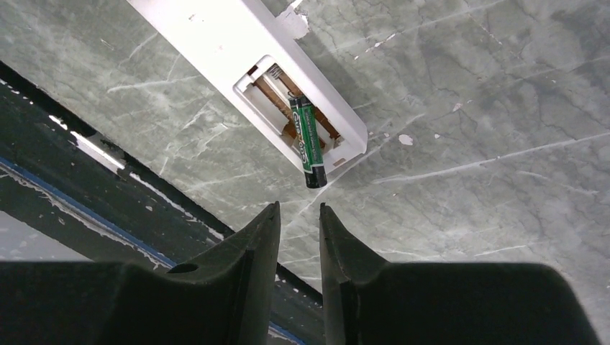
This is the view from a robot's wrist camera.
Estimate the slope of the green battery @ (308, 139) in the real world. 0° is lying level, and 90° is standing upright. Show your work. Ends: upper (299, 90); lower (317, 187)
Axis, lower to upper (right, down, forward): [-0.18, -0.95, -0.26]
Up: [-0.13, 0.60, -0.79]
Result: 20 degrees.
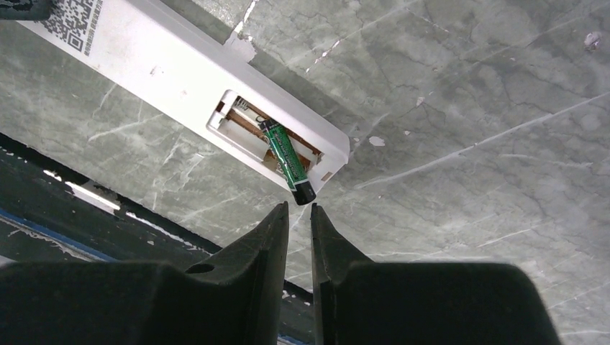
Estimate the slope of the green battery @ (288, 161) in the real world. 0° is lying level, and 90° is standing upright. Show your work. Ends: upper (269, 118); lower (308, 203)
Axis, lower to upper (right, down, forward): [-0.40, -0.90, -0.18]
Up: [-0.10, 0.60, -0.79]
Result: 21 degrees.
